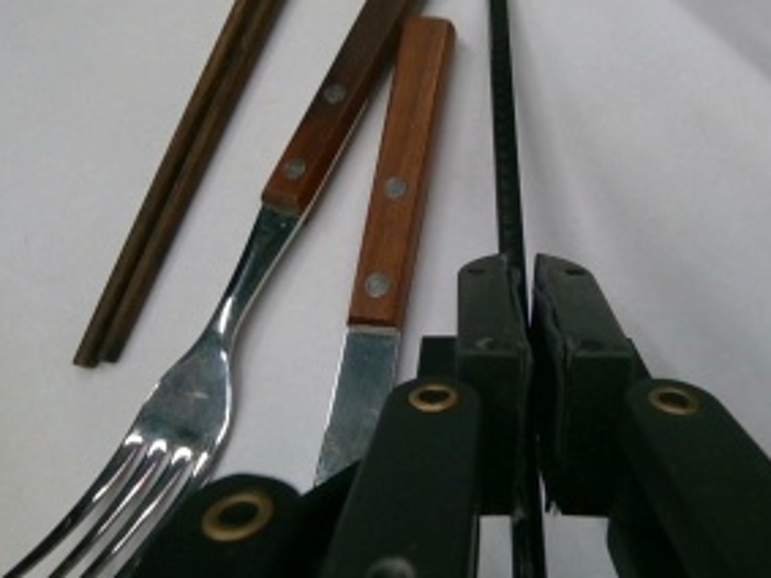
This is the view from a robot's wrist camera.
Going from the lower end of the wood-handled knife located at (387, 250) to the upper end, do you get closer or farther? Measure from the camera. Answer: farther
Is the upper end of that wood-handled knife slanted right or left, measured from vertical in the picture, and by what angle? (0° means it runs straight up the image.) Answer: 11° right
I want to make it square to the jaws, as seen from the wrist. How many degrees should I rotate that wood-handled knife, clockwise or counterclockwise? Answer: turn it 10° counterclockwise
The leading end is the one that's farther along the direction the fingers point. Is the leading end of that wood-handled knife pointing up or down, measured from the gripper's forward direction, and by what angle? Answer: 51° up
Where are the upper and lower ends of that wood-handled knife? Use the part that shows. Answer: (433, 18) and (342, 485)
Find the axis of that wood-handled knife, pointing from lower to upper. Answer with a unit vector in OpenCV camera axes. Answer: [0.18, -0.94, 0.29]
